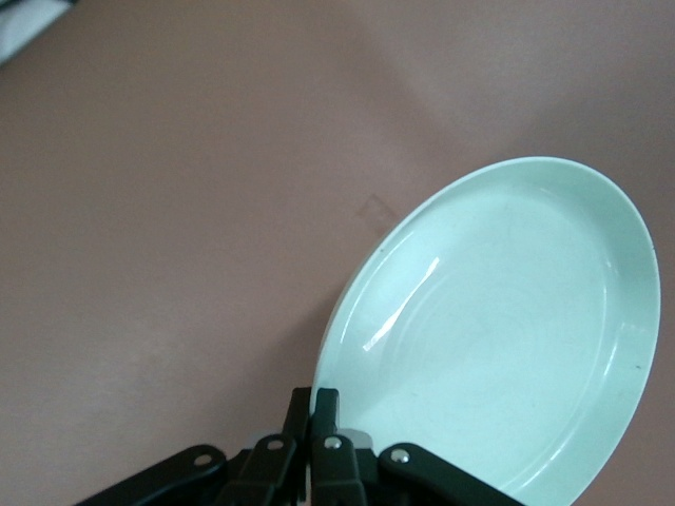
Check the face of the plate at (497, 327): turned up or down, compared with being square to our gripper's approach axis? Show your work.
Normal (right, down, forward): x=0.32, y=0.21, z=-0.92
Fingers: x=0.01, y=-0.08, z=1.00
Result: Down

